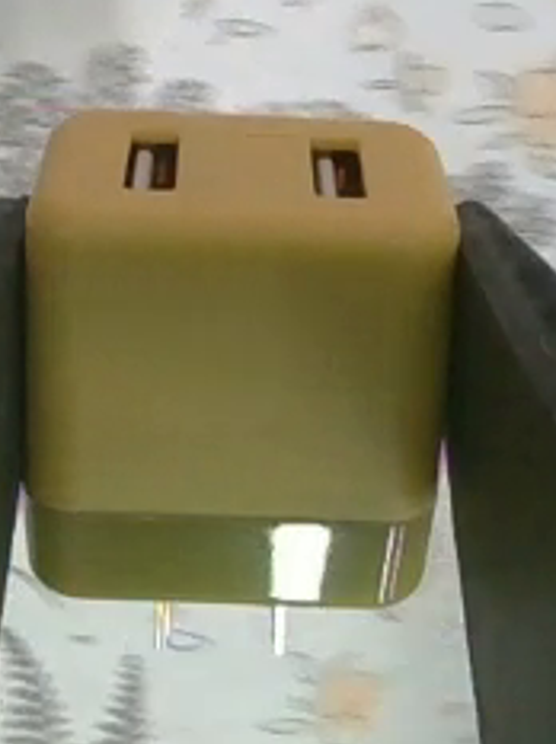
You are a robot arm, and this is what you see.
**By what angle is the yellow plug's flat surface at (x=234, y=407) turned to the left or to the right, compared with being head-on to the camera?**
0 degrees.

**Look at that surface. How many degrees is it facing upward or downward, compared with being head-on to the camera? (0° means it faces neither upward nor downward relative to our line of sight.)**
33 degrees down.

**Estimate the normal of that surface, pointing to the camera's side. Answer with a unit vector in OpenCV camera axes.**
(0.02, 0.52, -0.85)

